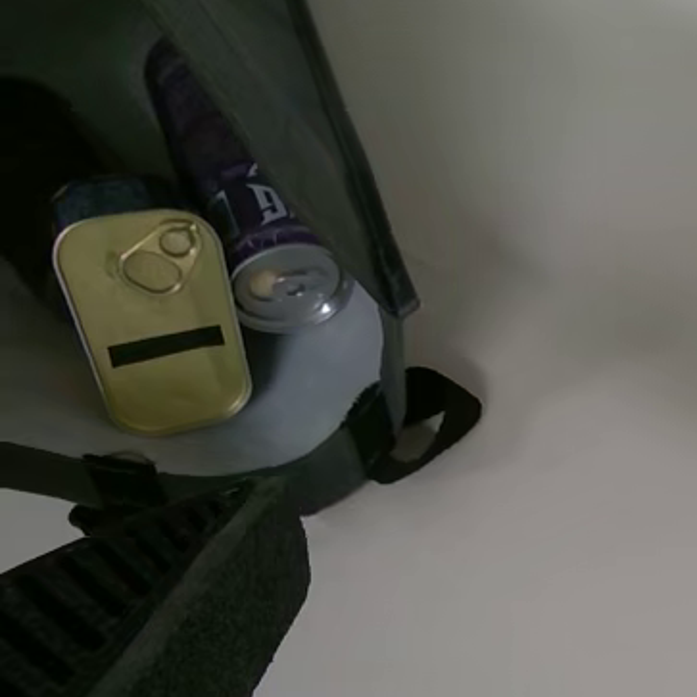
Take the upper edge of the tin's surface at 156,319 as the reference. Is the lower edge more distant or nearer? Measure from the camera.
more distant
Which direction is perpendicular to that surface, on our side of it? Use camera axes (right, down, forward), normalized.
[0.28, 0.40, -0.87]
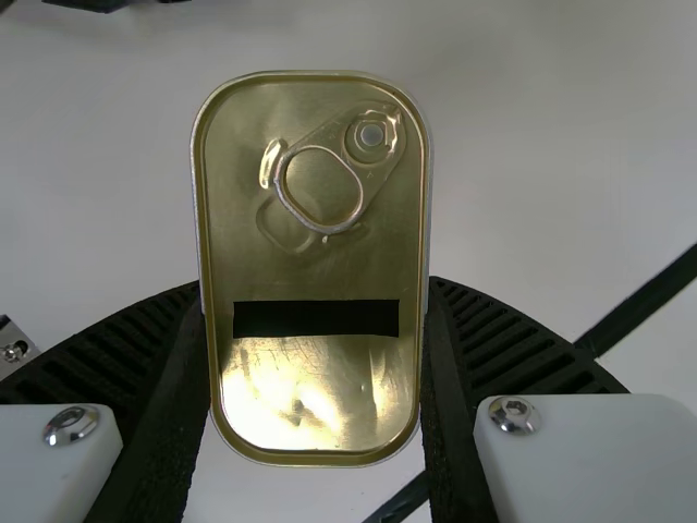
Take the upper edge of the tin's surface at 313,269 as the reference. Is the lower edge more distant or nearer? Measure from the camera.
more distant
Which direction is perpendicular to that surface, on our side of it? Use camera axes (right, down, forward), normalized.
[0.01, 0.17, -0.98]
